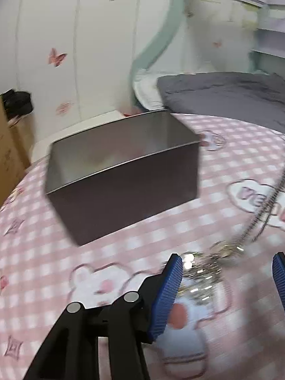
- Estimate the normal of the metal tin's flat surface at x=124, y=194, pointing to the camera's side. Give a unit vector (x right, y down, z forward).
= x=0.32, y=0.58, z=-0.75
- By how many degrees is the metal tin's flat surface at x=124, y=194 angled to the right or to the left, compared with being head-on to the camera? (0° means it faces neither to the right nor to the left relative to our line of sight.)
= 18 deg to the right
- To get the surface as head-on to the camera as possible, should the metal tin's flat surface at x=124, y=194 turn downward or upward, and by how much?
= turn it 38 deg upward
